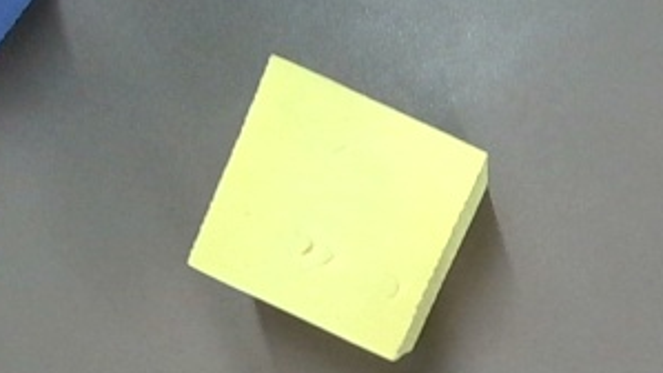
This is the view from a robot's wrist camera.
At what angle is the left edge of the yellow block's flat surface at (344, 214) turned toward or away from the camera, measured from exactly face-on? Away from the camera by 10°
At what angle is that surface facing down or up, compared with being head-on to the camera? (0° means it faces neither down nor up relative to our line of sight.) Up by 5°
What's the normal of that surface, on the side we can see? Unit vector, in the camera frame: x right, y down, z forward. (-0.18, -0.11, -0.98)
